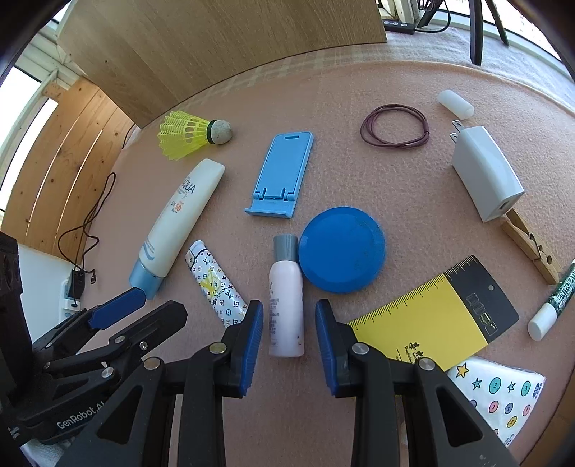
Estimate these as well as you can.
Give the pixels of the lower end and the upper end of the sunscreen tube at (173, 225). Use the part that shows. (138, 294) and (217, 160)
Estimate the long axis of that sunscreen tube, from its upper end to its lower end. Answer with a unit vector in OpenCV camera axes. (-0.54, 0.83, -0.10)
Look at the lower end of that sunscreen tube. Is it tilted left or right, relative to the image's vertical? left
